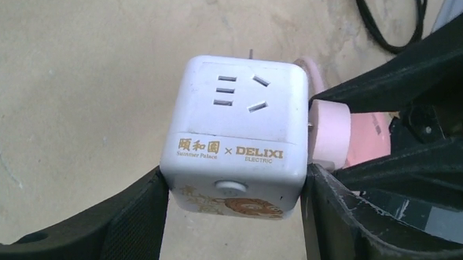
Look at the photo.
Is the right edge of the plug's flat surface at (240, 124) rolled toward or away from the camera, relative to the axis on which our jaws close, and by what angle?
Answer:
Away by 3 degrees
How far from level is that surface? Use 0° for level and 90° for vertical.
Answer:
36 degrees
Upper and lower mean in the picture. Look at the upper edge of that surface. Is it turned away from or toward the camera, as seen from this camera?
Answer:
Away
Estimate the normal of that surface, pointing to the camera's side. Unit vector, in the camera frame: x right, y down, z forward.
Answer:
(-0.01, -0.51, -0.86)
